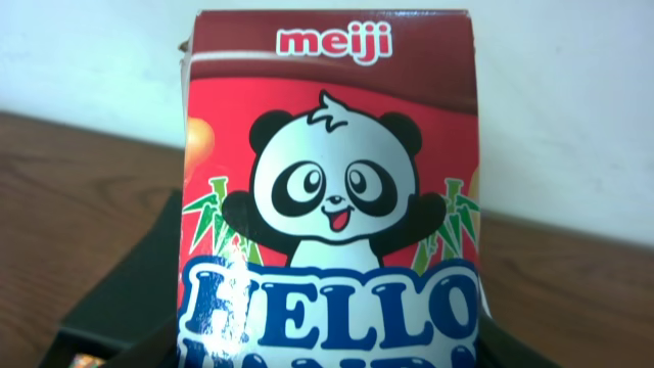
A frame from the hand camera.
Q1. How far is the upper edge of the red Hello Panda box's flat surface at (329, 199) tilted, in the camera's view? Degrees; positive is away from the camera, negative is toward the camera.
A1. 3

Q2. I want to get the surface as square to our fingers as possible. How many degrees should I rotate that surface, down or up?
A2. turn it 31° down

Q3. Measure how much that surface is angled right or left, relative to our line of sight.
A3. 1° right

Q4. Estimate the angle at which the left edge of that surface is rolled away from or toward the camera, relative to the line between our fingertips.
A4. 0°

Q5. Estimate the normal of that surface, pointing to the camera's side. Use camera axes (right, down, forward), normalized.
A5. x=0.01, y=-0.10, z=-0.99

